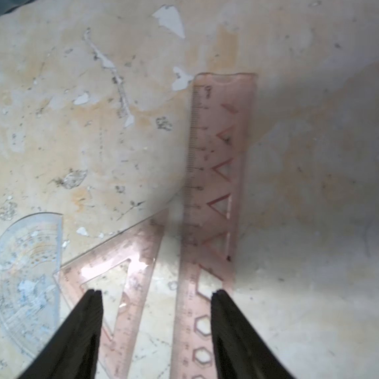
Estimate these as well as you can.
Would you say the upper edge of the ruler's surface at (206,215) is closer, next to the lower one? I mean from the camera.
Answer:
Yes
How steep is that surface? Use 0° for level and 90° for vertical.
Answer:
0 degrees
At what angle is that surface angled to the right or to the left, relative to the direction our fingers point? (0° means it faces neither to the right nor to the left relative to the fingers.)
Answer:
To the left by 12 degrees
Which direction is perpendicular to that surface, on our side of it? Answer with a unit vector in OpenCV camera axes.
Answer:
[-0.04, 0.18, -0.98]
